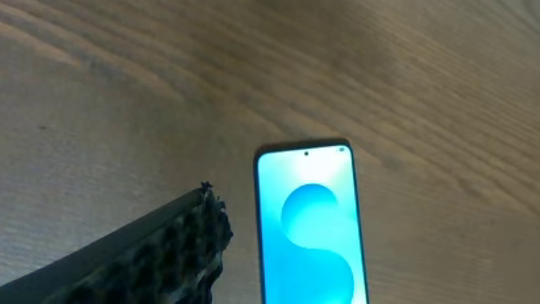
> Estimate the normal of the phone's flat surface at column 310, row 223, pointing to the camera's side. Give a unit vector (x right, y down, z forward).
[0.18, -0.09, -0.98]
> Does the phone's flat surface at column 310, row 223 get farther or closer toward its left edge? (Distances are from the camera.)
closer
